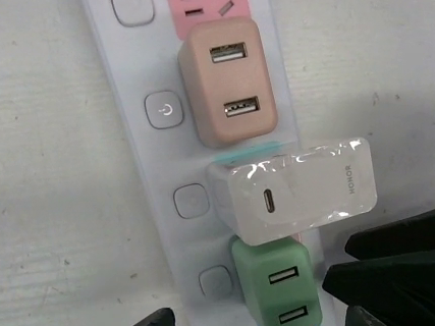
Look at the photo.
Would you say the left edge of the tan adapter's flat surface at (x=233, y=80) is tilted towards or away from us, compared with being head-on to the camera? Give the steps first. Normal (right, down, forward): [0.10, 0.10, -0.99]
Result: towards us
